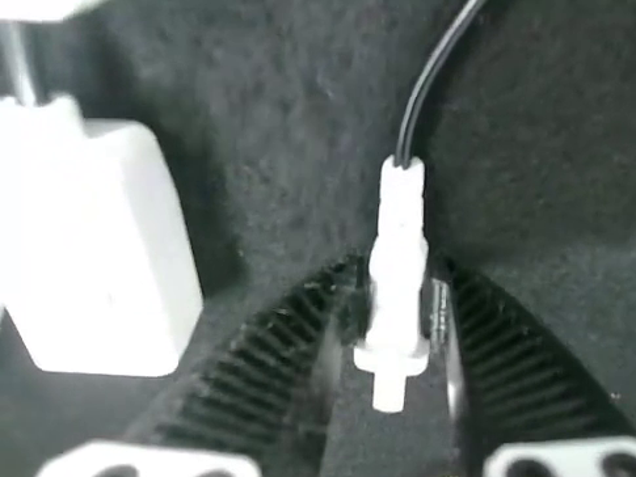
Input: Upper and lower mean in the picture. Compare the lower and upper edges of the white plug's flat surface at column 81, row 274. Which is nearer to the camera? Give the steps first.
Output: Normal (right, down, forward): x=-0.09, y=0.58, z=-0.81
Result: the upper edge
